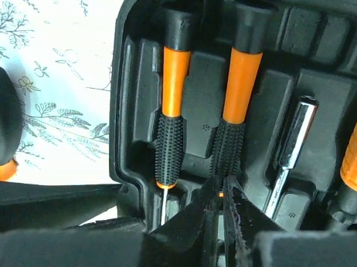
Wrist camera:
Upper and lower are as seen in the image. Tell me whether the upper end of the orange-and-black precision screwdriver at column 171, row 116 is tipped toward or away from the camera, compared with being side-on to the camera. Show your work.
Ends: upper column 181, row 3; lower column 163, row 224
Axis, lower to upper (right, down, forward): [0.08, -0.84, -0.54]
Result: toward the camera

